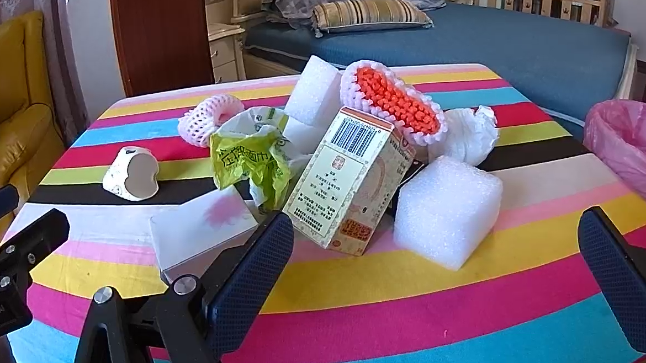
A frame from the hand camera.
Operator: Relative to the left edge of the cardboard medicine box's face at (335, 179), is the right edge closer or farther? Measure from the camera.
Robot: closer
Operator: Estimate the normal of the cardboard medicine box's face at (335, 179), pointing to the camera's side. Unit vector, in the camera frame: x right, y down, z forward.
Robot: x=-0.55, y=-0.31, z=-0.78
